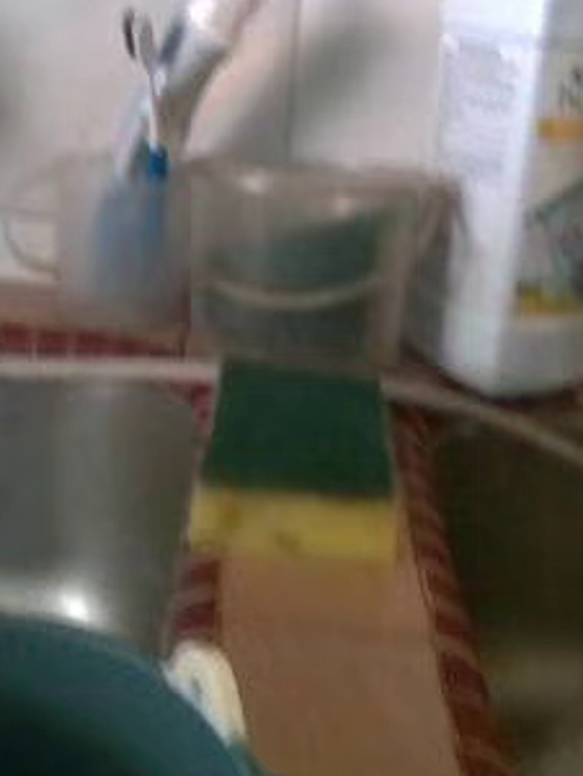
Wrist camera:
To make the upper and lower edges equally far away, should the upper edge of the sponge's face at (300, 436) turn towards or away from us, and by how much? turn it 59° towards us
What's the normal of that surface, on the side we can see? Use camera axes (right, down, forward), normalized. [0.08, -0.87, -0.48]
